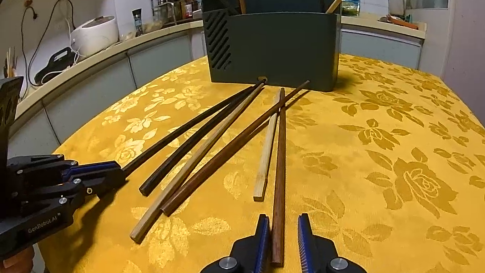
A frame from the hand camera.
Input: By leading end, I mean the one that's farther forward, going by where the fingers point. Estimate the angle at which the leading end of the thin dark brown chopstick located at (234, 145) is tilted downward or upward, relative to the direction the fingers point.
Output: 28° up.
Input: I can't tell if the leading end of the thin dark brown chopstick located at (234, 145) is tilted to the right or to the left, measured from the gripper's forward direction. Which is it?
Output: Right.
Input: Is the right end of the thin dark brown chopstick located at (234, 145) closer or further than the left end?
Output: Further.
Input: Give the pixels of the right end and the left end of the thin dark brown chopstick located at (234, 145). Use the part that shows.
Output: (308, 81) and (165, 213)
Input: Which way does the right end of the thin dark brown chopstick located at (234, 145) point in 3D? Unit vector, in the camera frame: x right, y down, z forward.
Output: x=0.56, y=-0.51, z=0.65
